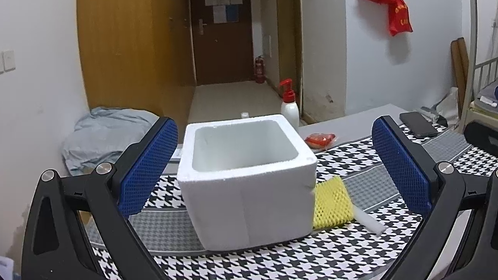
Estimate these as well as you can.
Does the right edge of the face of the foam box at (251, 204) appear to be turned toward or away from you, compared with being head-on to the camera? Away from me.
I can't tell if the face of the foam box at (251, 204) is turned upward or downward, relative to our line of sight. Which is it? Downward.
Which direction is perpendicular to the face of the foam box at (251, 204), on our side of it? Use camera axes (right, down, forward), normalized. (0.16, 0.47, -0.87)
